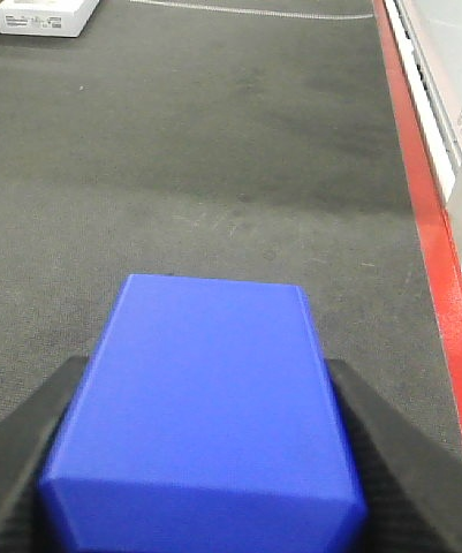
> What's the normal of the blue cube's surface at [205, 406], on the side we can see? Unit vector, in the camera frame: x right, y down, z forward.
[0.08, -0.86, -0.50]
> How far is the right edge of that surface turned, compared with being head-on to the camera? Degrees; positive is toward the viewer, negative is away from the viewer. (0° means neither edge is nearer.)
-5
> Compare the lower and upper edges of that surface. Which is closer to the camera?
the lower edge
